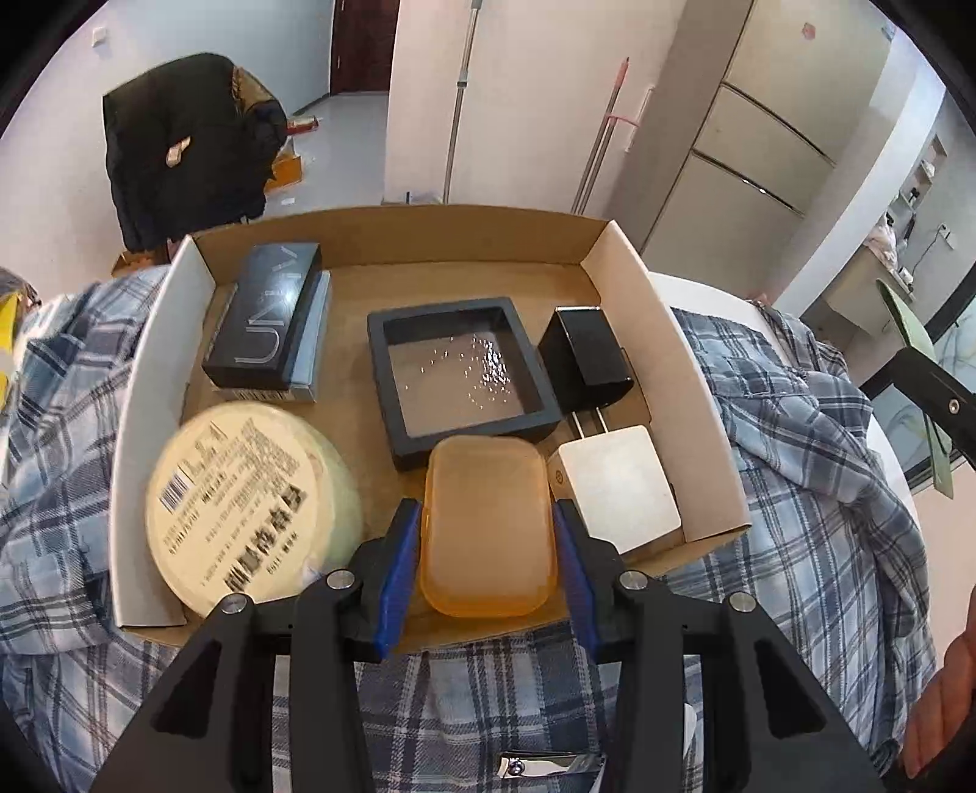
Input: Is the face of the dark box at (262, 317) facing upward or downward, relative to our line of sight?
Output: up
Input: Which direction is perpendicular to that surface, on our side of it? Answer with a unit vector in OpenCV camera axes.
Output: x=0.24, y=-0.47, z=-0.85
